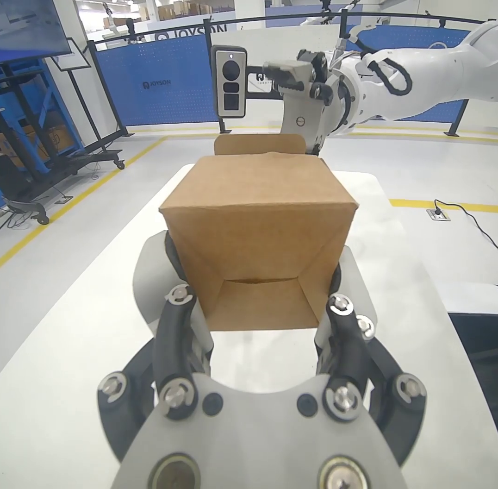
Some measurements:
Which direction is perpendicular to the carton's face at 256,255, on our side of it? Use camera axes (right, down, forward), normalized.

x=-0.03, y=0.55, z=-0.84

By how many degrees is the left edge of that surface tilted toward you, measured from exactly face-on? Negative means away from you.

0

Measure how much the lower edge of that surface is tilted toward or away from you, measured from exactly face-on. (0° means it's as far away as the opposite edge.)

away from me by 36 degrees

